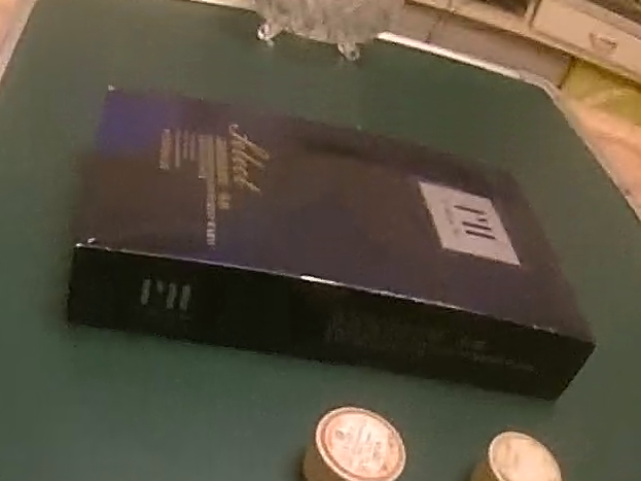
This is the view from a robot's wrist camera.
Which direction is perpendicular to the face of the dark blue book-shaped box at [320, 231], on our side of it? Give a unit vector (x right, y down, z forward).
x=0.29, y=-0.77, z=-0.56
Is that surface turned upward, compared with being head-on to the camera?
Yes
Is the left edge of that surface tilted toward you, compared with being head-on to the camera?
Yes
